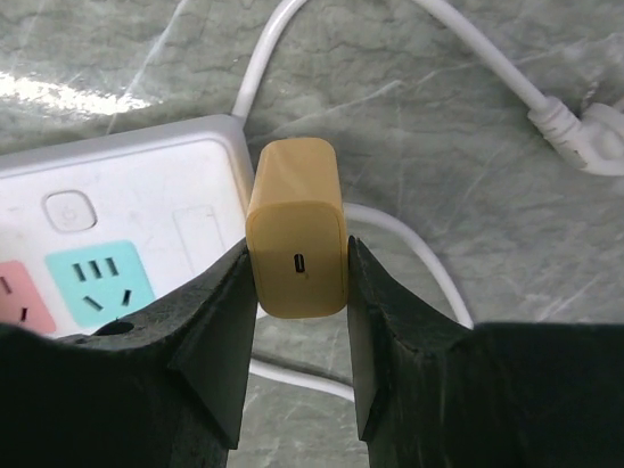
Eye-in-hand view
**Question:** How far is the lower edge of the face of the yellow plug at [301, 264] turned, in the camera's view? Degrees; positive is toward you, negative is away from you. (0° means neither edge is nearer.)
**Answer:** -38

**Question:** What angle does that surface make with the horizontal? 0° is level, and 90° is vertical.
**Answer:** 6 deg.

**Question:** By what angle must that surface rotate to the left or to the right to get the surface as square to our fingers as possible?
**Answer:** Turn it to the left by 2 deg.

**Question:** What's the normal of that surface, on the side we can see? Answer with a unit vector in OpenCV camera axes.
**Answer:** [0.02, 0.57, -0.82]

